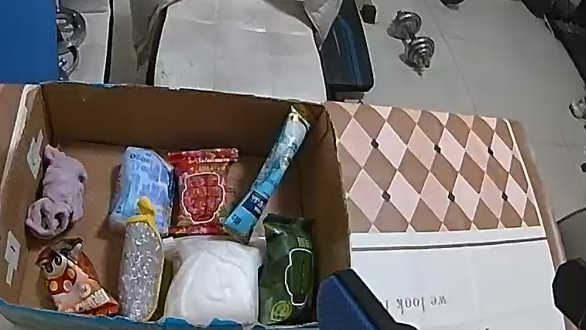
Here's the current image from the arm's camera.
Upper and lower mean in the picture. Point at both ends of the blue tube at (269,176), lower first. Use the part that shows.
(233,238) and (303,113)
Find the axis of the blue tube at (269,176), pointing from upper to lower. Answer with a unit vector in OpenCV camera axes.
x=-0.45, y=0.83, z=-0.34
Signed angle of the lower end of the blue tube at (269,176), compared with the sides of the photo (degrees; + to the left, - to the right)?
29
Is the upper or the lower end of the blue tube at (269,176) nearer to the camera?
Lower.
